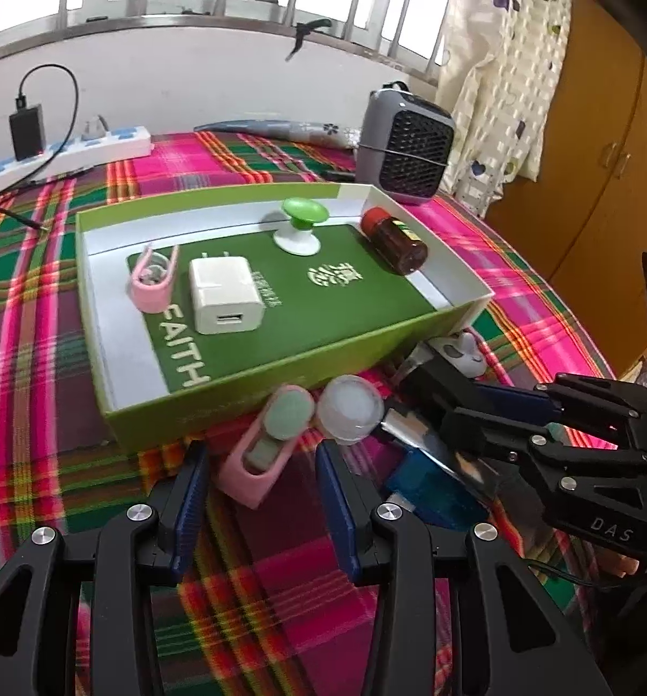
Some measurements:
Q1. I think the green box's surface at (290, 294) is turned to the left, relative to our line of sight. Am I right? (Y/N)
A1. N

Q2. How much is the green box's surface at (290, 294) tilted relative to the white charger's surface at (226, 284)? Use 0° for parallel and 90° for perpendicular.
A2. 1 degree

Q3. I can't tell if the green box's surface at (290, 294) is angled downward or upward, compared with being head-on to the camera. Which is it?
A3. Up

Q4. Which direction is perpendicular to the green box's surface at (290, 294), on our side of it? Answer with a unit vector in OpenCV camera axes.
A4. (0.30, -0.61, -0.73)

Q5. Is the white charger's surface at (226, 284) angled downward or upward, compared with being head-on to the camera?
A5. Up

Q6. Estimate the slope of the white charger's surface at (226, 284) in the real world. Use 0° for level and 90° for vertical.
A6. 1 degree

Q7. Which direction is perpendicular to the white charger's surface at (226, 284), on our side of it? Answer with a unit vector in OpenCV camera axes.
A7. (0.29, -0.63, -0.72)

